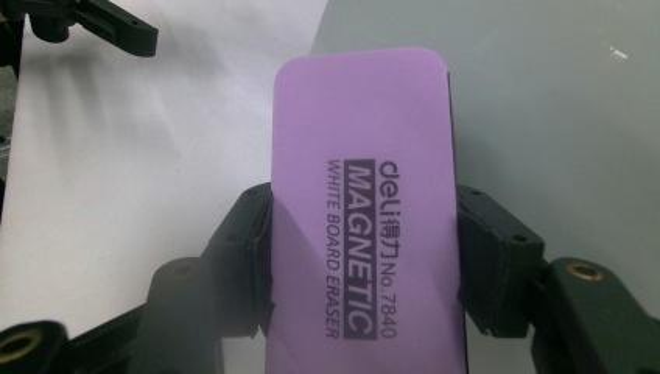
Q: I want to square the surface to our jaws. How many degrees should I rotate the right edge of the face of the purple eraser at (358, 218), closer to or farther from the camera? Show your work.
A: Normal (right, down, forward): [-0.18, -0.22, -0.96]
Line between the fingertips: [1.00, 0.01, 0.01]
Result: turn it 11 degrees farther from the camera
